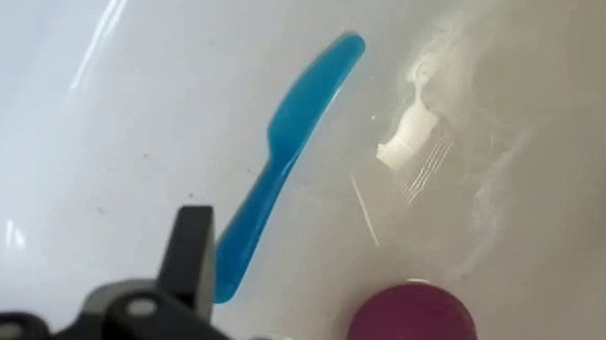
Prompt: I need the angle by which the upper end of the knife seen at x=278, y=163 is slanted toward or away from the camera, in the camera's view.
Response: 13° toward the camera

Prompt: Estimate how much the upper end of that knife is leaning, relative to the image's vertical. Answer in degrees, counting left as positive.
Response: -27

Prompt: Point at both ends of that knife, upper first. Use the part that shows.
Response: x=346, y=28 and x=209, y=300

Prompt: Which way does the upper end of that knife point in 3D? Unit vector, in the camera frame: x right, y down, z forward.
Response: x=0.45, y=-0.87, z=-0.21

